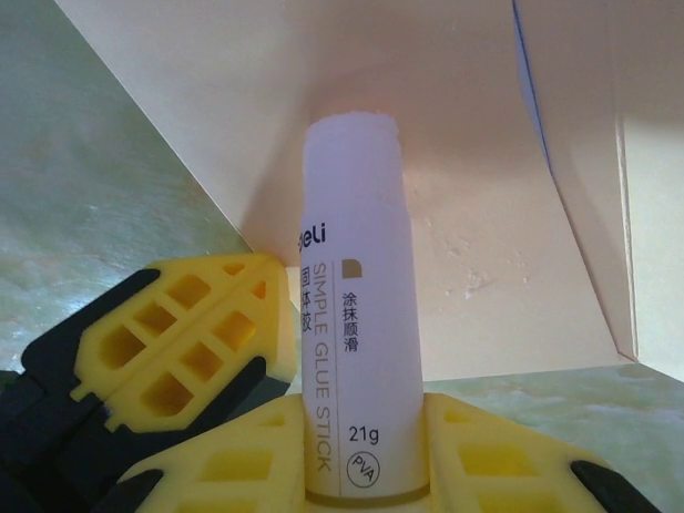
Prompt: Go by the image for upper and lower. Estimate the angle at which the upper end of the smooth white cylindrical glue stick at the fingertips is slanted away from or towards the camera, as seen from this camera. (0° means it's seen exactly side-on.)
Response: 11° away.

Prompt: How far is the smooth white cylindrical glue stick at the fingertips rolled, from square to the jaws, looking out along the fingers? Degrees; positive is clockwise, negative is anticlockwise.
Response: -3

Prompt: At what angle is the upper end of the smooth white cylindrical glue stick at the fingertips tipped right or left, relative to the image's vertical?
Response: 3° left.

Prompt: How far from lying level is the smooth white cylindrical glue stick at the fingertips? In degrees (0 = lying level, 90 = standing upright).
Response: 58°.

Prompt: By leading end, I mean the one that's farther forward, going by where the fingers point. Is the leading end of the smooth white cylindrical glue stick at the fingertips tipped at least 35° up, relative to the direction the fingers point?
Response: Yes.

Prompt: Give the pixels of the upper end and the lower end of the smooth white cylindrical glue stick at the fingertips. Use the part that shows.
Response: 345,113 and 366,503

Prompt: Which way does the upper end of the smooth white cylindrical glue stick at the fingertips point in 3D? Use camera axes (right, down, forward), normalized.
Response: (-0.04, -0.96, 0.26)

